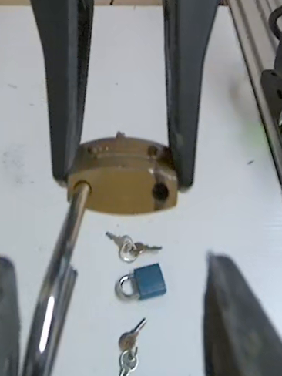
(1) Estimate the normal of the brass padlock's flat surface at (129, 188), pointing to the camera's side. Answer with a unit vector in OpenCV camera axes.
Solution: x=0.02, y=0.62, z=-0.78
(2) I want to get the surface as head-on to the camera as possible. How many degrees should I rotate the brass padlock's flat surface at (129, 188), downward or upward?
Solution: Turn it upward by 38°
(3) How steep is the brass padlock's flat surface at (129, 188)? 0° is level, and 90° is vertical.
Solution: 74°
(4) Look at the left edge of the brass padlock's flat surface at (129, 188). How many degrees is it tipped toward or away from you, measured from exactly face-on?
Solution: 0°
